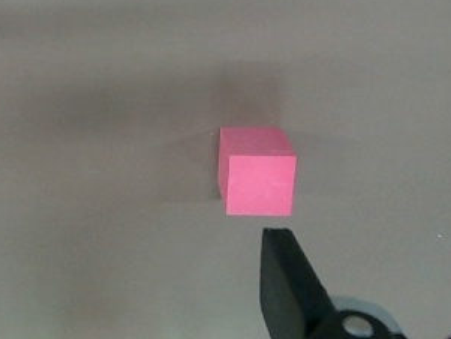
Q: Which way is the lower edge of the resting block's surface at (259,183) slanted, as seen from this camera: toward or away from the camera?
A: away
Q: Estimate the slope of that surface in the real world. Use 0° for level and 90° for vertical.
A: 2 deg
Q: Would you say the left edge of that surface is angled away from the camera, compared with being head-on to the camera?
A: no
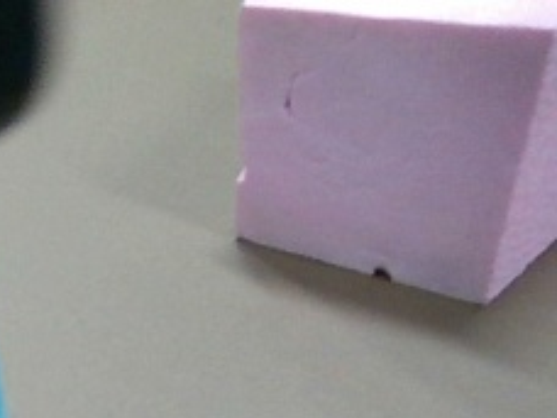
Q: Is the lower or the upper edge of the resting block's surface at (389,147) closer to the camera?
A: upper
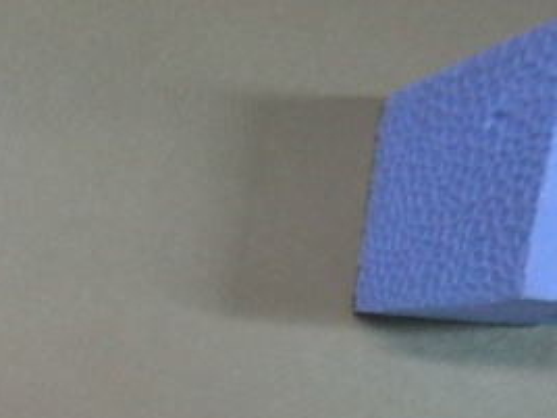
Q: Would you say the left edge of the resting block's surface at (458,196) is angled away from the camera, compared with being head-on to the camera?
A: yes
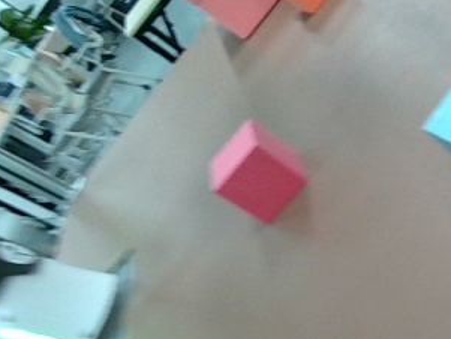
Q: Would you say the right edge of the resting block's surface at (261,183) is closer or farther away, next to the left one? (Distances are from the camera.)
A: farther away
